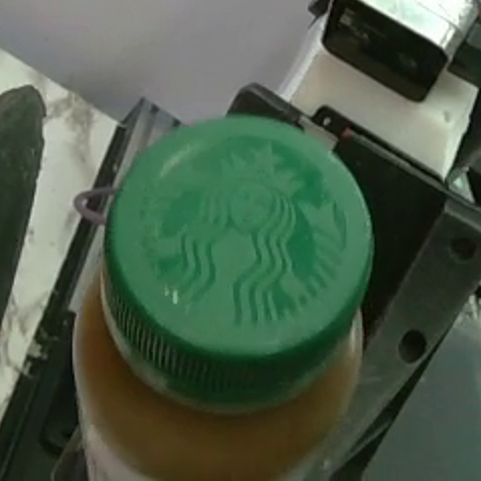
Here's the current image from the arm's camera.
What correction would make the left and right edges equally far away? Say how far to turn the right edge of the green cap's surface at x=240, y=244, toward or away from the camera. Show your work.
Normal (right, down, forward): (0.11, -0.36, -0.93)
Result: turn it 7° toward the camera
